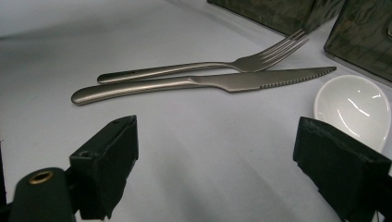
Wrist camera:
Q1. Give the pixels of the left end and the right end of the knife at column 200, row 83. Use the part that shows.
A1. column 70, row 92 and column 335, row 74

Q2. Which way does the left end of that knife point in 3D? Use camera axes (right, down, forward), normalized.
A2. [-1.00, 0.06, 0.08]

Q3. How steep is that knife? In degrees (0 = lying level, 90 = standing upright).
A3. 0°.

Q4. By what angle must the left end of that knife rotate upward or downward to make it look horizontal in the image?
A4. Turn it 4° upward.

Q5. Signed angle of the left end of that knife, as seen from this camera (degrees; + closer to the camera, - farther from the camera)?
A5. -4

